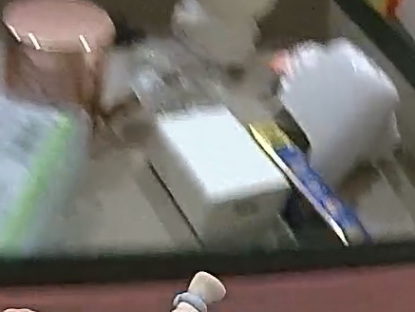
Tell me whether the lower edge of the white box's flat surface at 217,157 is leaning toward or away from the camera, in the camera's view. toward
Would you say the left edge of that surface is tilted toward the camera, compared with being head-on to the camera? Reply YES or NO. YES
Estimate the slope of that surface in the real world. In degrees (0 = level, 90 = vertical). 0°
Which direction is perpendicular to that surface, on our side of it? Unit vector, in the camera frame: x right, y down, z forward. (0.24, -0.76, -0.61)
